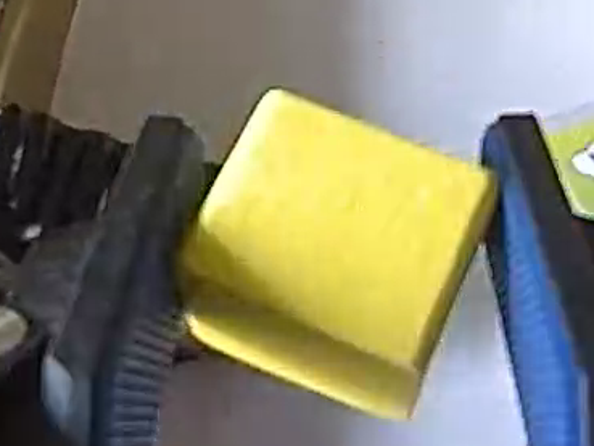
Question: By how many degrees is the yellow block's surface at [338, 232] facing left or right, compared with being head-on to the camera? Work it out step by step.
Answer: Normal (right, down, forward): [0.03, -0.30, -0.95]
Result: Right by 4 degrees

